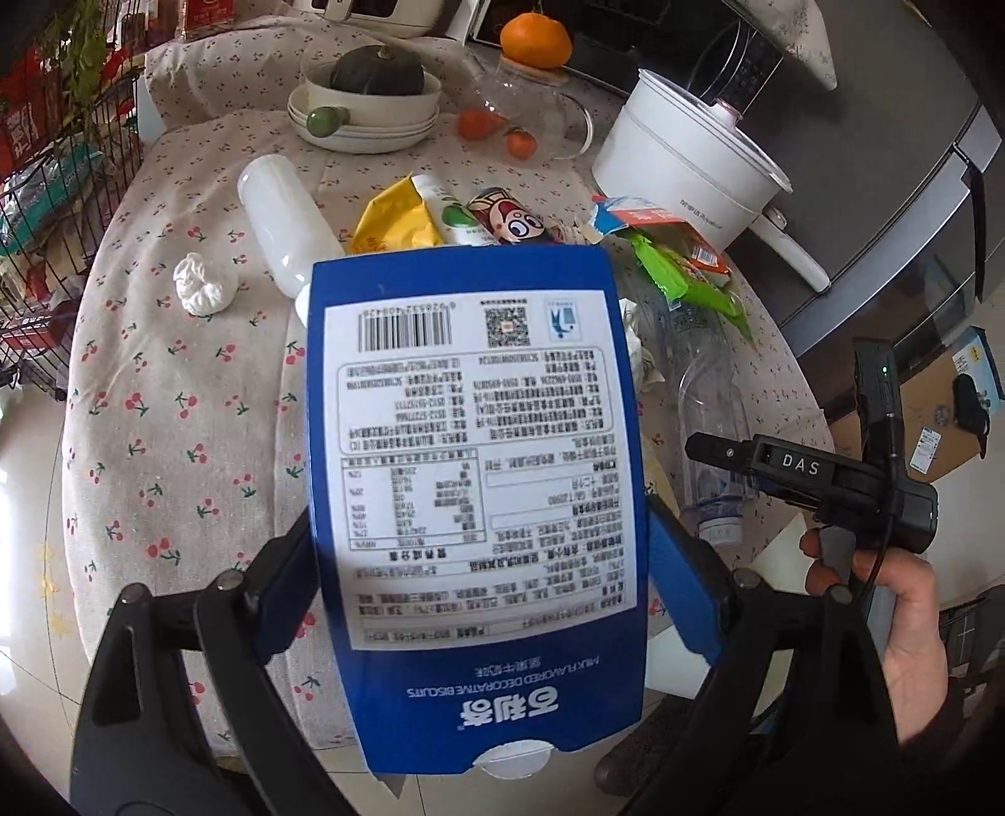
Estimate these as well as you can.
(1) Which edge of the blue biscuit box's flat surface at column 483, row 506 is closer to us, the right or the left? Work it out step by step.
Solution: Normal (right, down, forward): x=0.19, y=-0.14, z=-0.97
Result: the left edge
